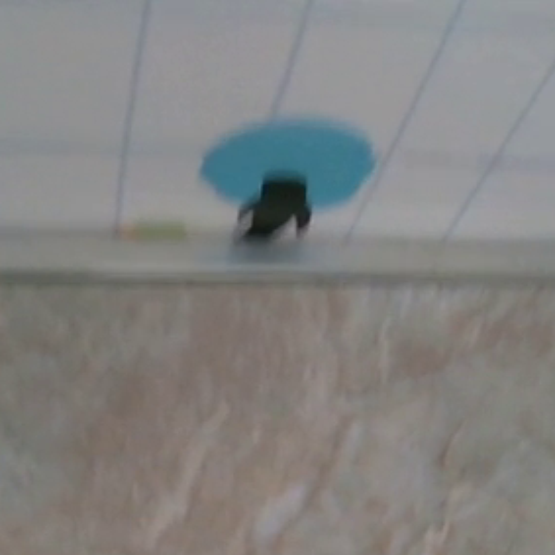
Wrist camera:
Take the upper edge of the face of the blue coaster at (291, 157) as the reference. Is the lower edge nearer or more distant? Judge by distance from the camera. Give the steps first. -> Normal (right, down, forward): [0.18, 0.76, -0.62]
Result: More distant
